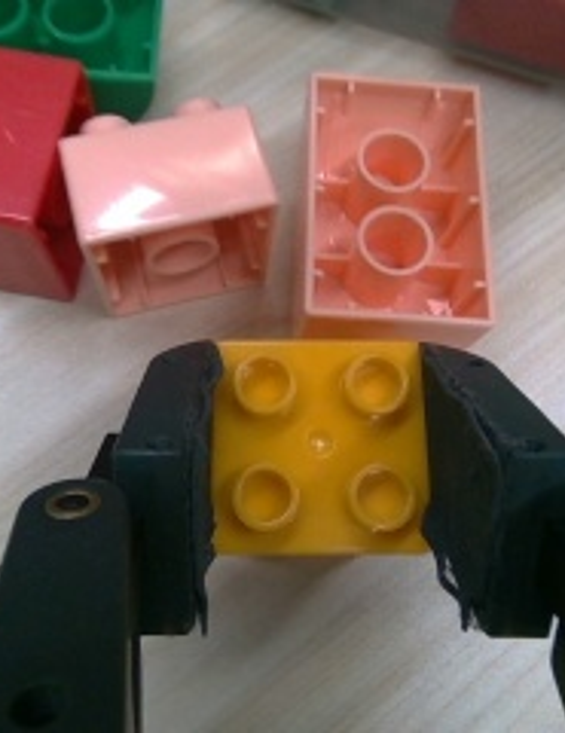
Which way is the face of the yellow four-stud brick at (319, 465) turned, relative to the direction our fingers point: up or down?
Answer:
up
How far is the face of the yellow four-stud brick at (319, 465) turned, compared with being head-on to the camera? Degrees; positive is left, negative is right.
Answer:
-4
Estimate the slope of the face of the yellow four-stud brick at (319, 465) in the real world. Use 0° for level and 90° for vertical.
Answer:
5 degrees
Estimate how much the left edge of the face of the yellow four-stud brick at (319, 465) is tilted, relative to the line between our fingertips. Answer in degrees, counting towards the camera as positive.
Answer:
-1
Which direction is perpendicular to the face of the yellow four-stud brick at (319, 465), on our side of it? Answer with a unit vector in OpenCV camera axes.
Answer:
[0.01, -0.24, -0.97]
